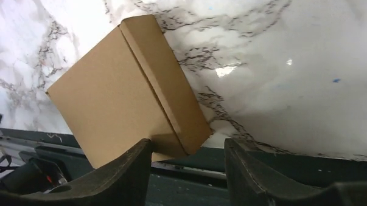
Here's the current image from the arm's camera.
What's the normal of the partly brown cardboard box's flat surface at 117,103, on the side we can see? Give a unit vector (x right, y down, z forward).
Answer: (-0.57, 0.39, -0.73)
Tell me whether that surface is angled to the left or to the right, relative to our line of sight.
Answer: left
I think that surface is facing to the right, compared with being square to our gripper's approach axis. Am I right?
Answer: no
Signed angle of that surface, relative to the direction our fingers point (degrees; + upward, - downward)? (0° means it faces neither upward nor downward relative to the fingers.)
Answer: 21
